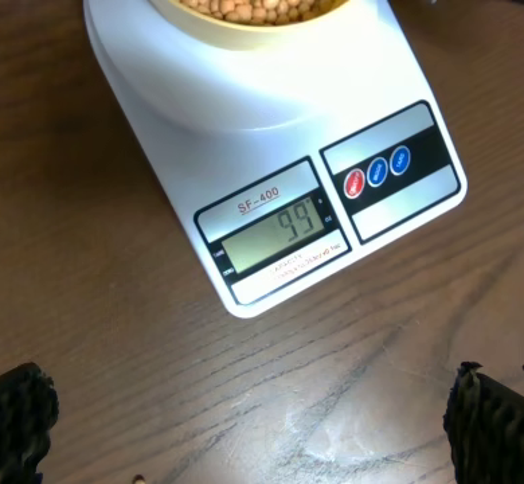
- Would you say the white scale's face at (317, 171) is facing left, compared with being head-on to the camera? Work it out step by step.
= Normal (right, down, forward): (0.19, 0.06, -0.98)
Result: no
